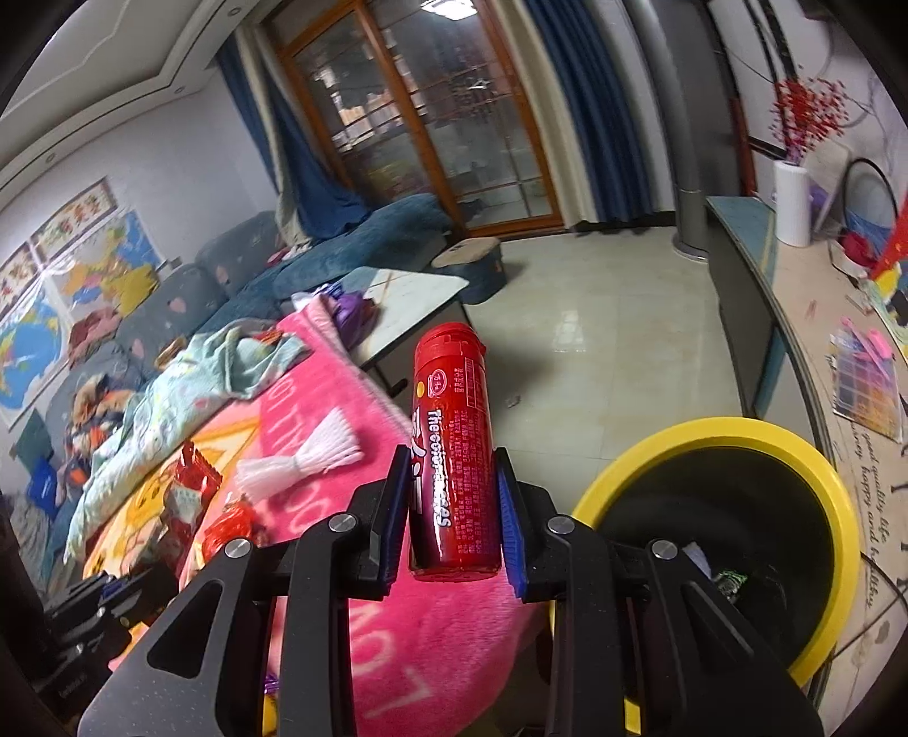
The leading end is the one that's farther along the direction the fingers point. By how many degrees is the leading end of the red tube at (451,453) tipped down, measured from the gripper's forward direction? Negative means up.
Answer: -38
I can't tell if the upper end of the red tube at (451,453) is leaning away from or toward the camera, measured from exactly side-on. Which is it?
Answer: Away.
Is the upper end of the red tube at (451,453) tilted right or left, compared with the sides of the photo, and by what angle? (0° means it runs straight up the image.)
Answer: 3° left.
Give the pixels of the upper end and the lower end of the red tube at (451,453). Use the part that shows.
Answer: (443,323) and (459,581)
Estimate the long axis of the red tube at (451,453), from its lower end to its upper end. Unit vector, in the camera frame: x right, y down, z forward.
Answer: x=-0.06, y=-0.79, z=0.60
